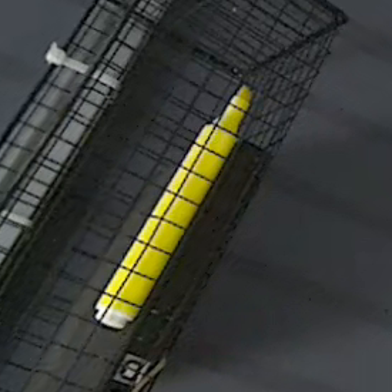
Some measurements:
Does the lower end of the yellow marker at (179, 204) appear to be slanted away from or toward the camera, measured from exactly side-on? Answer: toward
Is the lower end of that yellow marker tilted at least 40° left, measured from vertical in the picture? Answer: no
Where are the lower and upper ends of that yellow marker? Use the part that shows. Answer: (105, 327) and (248, 89)
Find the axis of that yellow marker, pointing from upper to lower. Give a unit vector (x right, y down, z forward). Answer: x=-0.45, y=0.86, z=-0.26
